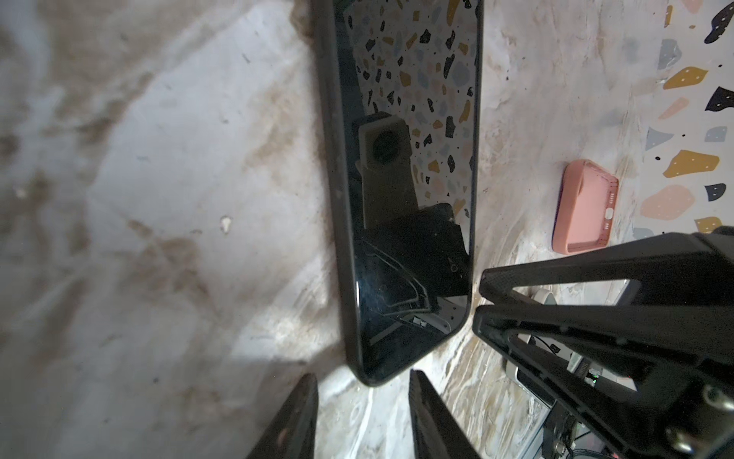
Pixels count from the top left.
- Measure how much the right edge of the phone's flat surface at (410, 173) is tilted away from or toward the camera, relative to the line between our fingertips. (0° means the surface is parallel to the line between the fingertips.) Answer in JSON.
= {"direction": "away", "degrees": 31}
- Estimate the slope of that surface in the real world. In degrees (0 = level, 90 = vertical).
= 4°
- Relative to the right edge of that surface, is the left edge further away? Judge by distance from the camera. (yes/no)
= no
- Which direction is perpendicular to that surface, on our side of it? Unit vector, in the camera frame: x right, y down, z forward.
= (0.54, 0.12, -0.83)
